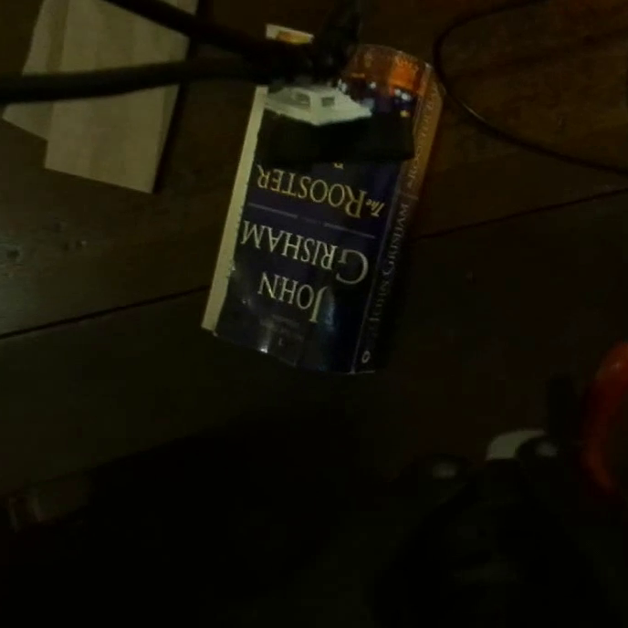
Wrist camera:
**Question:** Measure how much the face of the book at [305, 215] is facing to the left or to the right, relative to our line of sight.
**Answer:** 40 degrees to the left

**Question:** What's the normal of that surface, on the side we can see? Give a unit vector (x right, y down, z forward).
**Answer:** [-0.64, -0.04, -0.77]

